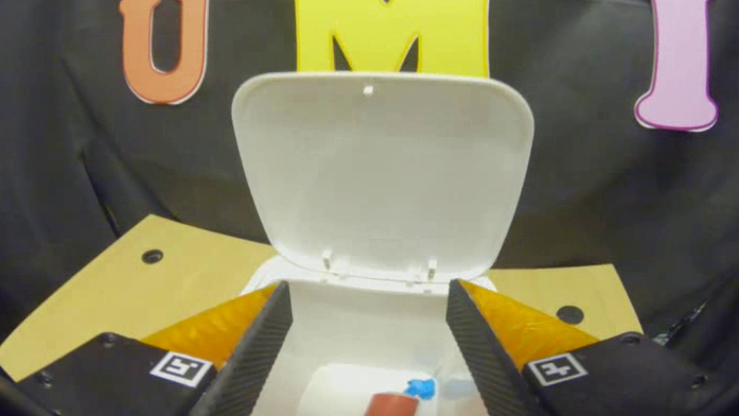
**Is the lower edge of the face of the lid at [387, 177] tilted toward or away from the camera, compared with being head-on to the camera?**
Away from the camera.

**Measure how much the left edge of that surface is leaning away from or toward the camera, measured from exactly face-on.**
6° away from the camera.

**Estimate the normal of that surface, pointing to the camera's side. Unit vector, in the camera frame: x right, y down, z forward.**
(-0.13, 0.66, -0.74)

